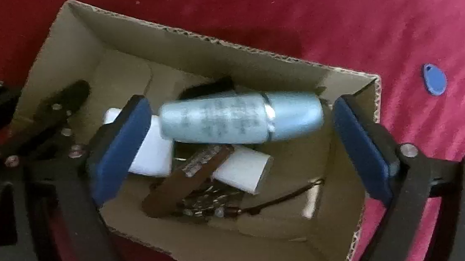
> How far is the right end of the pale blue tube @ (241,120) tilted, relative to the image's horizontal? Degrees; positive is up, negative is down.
4
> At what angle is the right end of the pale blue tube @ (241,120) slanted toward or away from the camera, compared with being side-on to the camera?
0°
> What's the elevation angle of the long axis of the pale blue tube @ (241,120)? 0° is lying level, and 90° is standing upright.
1°
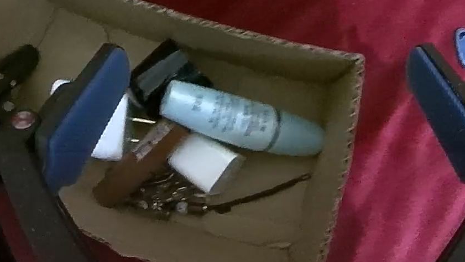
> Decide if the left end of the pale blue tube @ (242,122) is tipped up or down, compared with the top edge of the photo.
up
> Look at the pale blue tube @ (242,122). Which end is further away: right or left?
the right end
